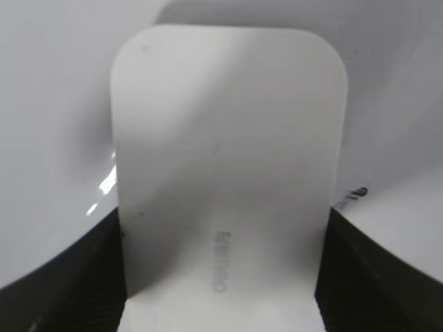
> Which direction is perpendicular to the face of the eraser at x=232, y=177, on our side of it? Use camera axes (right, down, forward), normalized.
x=-0.01, y=0.33, z=-0.94
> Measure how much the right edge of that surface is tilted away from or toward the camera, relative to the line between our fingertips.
toward by 2 degrees
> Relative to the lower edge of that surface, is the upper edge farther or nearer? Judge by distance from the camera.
nearer
